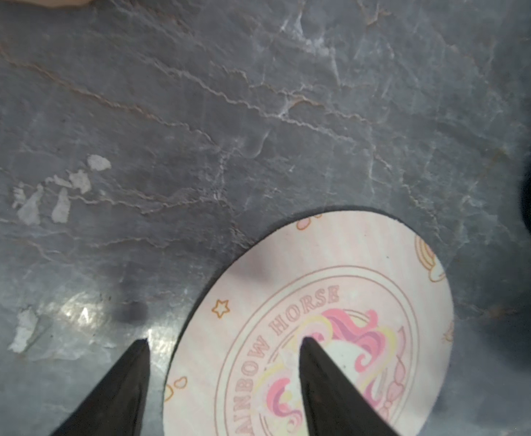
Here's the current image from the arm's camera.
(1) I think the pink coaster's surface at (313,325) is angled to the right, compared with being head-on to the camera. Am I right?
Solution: Yes.
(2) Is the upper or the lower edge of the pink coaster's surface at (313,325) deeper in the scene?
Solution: Lower.
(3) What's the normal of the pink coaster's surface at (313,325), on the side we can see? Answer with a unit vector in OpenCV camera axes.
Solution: [0.41, 0.19, -0.89]
